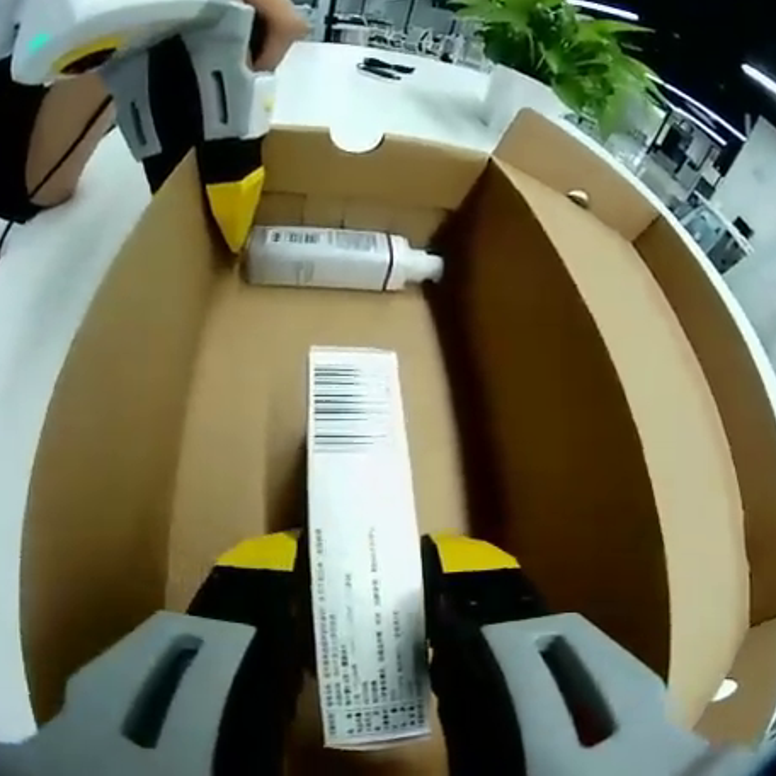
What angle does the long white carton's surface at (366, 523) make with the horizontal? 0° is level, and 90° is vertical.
1°

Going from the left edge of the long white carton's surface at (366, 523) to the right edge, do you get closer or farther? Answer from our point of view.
farther

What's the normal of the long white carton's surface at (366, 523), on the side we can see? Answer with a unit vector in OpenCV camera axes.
(0.22, -0.47, -0.86)

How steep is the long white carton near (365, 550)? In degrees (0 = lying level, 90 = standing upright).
1°

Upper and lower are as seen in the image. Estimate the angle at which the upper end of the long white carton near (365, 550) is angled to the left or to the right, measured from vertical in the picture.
6° left

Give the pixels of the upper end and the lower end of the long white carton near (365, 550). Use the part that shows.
(345, 343) and (385, 748)

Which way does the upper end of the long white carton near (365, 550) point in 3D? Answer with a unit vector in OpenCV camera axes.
(-0.14, -0.88, 0.45)

